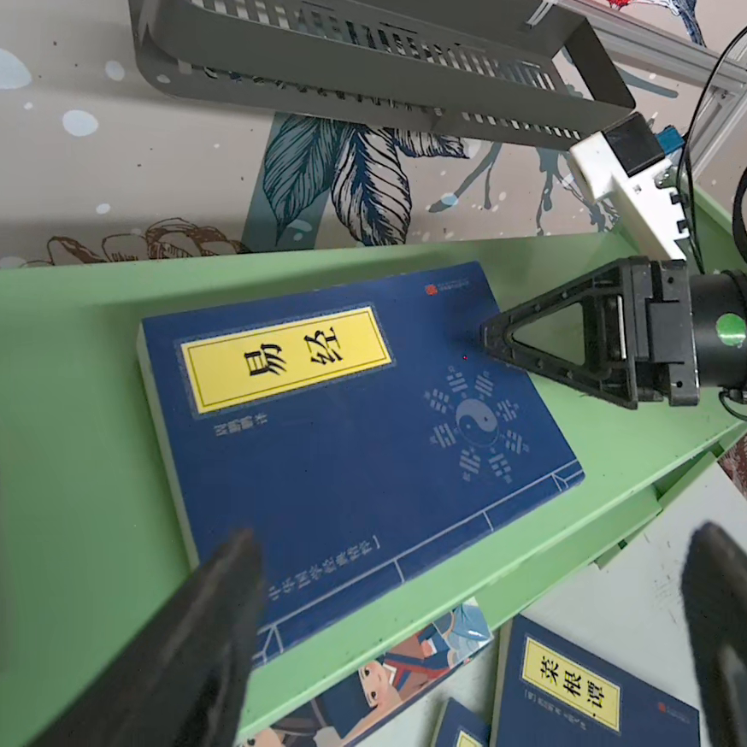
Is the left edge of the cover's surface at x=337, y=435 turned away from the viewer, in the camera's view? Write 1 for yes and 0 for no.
0
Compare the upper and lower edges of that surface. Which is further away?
upper
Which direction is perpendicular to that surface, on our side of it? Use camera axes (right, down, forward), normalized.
x=0.34, y=-0.51, z=-0.79
